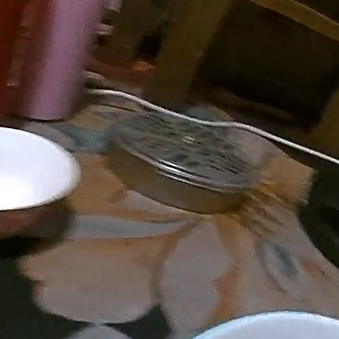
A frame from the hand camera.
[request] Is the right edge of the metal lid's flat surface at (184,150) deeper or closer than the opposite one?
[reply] deeper
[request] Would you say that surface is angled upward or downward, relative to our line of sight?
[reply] upward
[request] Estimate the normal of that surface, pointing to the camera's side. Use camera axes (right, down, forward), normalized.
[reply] [0.35, -0.83, -0.43]
